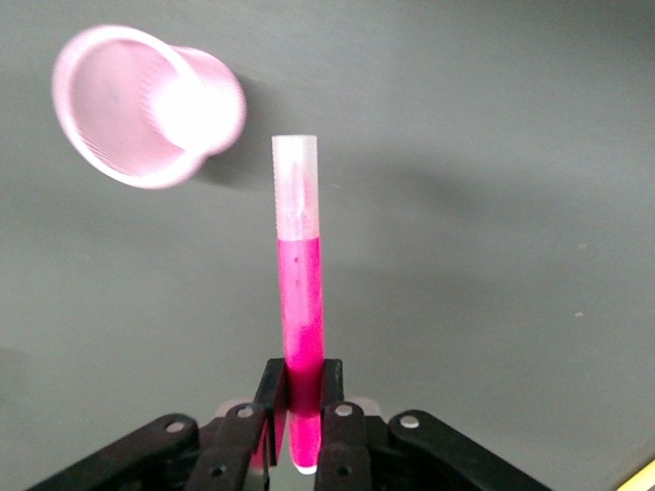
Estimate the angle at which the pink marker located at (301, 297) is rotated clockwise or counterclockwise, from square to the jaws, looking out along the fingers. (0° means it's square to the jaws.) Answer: 1 degree counterclockwise
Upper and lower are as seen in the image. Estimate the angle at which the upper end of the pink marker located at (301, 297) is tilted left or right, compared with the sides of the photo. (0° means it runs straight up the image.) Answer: 3 degrees left
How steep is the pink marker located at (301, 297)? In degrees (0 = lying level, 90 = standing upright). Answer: 15 degrees
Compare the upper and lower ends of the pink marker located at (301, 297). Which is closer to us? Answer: The upper end
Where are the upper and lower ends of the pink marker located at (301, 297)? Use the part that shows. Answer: (292, 135) and (310, 473)
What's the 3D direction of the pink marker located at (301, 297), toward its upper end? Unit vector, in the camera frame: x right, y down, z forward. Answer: [-0.04, -0.99, -0.12]
